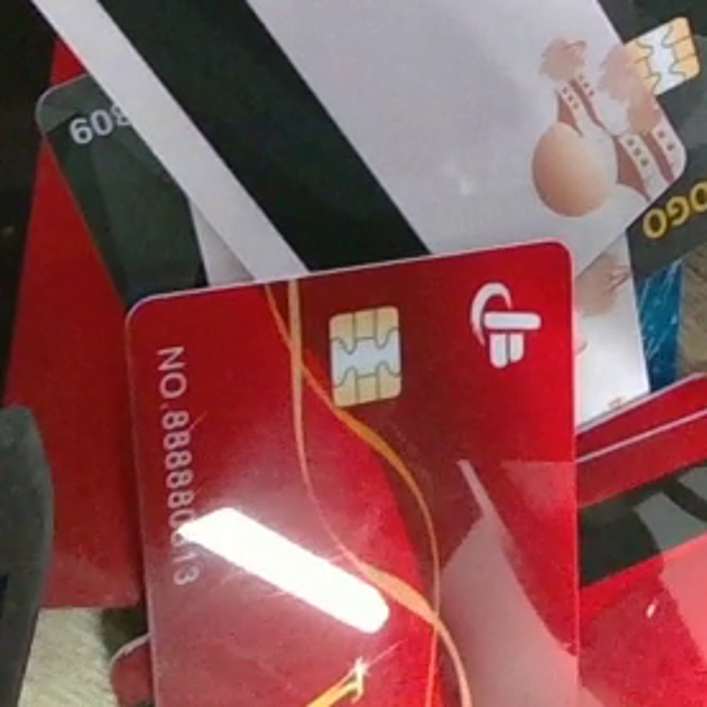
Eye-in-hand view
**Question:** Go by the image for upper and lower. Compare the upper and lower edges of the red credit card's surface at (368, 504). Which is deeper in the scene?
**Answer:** the lower edge

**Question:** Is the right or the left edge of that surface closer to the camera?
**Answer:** the left edge

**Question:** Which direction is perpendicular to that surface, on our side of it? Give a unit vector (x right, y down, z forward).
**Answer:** (0.33, 0.31, -0.89)

